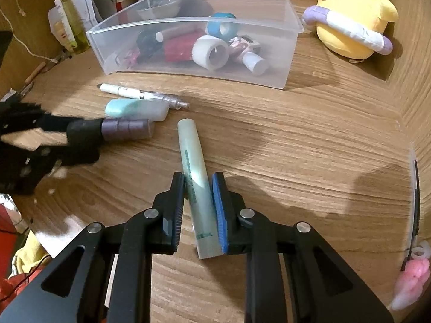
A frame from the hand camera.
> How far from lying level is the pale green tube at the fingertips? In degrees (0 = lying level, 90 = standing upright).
1°
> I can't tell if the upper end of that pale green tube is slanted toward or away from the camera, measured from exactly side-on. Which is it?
away from the camera
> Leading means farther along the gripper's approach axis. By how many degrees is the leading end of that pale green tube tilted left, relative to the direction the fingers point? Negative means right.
12
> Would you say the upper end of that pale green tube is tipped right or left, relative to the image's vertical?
left
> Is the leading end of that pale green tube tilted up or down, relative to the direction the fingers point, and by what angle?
up by 37°
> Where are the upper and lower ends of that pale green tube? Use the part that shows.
x=185, y=118 and x=212, y=257
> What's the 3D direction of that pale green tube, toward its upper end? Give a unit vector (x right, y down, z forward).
(-0.22, -0.86, 0.46)
